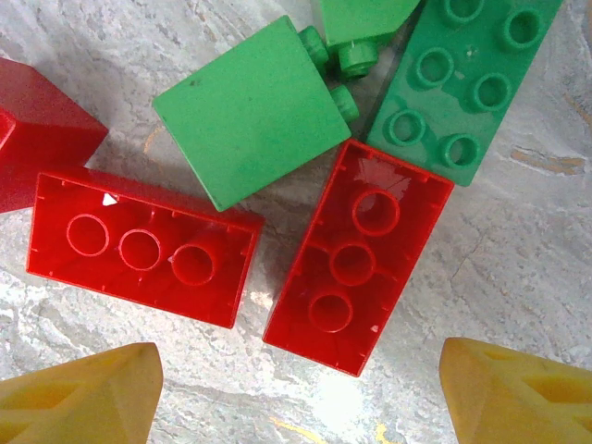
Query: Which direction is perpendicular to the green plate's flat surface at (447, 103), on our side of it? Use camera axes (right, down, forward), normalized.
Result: (0.01, 0.24, -0.97)
